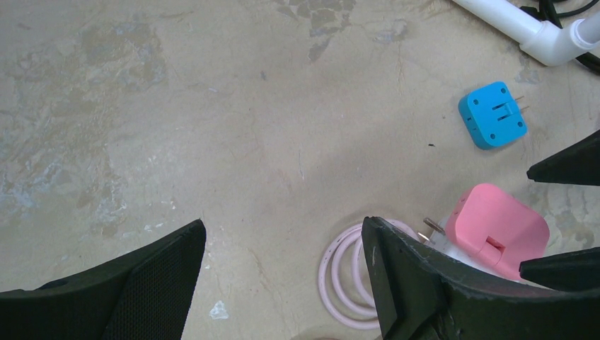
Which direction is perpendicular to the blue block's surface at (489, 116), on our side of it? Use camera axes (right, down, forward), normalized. [0.09, -0.14, -0.99]
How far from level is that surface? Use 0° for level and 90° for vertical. 0°
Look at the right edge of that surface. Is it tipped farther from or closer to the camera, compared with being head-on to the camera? Farther from the camera
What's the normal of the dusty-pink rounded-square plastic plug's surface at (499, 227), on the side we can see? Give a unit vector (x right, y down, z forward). [0.02, -0.32, -0.95]
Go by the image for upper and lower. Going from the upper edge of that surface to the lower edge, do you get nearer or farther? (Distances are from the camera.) Nearer
